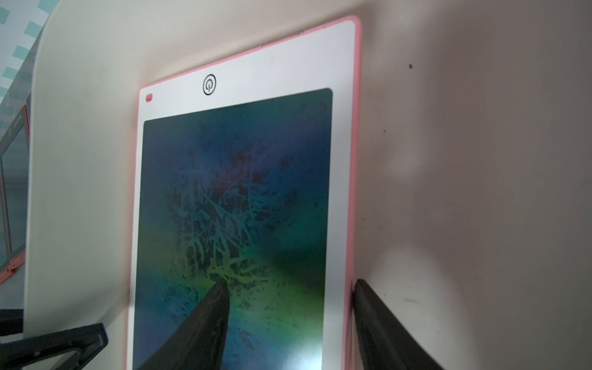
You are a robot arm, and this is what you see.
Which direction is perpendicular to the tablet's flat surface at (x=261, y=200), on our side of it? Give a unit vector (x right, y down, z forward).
x=-0.41, y=0.07, z=-0.91
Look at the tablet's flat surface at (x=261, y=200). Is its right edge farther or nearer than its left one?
nearer
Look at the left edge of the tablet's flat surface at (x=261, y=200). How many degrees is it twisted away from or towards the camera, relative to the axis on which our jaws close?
25 degrees away from the camera
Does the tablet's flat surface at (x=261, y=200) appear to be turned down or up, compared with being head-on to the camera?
down
